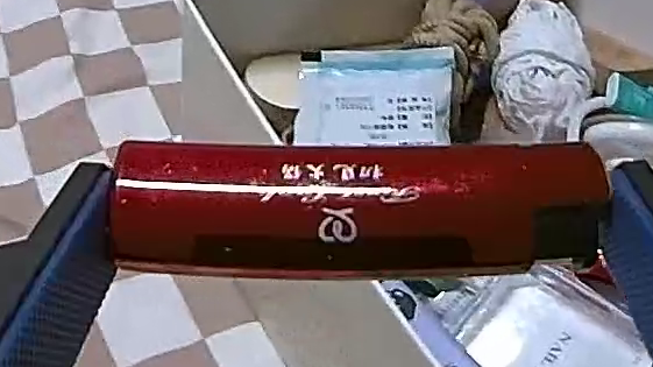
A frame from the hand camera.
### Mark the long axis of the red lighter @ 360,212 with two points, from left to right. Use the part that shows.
110,205 and 609,201

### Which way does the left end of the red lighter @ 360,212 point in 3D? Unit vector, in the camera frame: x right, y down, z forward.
x=-1.00, y=0.00, z=0.01

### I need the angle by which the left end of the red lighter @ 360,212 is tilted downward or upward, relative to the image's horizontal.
0°

